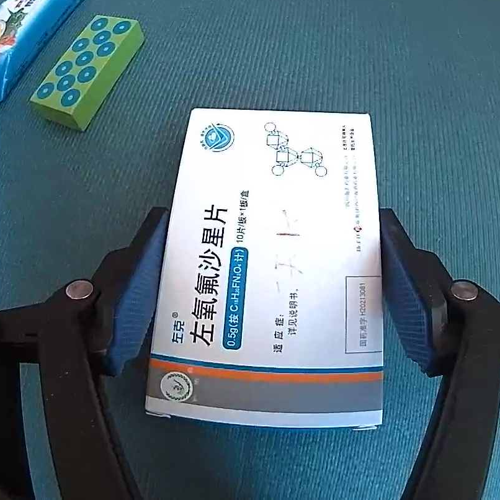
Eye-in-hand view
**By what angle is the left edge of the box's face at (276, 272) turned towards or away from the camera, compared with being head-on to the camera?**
1° away.

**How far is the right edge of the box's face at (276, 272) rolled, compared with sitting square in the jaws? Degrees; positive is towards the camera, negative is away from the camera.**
2

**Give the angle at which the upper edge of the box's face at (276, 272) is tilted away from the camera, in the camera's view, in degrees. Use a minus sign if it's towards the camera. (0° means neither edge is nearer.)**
15

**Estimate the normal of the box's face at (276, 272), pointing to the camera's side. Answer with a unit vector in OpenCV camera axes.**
[-0.07, -0.32, -0.95]

